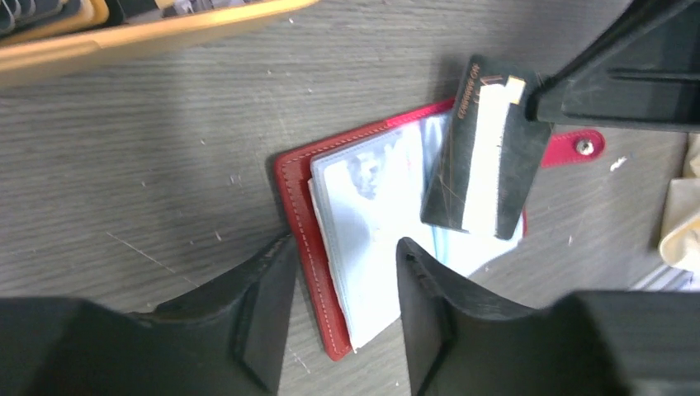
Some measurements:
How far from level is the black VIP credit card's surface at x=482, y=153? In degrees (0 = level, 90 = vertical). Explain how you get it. Normal (right, down, forward): x=0.04, y=0.18, z=-0.98
Up: x=0.54, y=0.20, z=-0.82
Result: 31 degrees
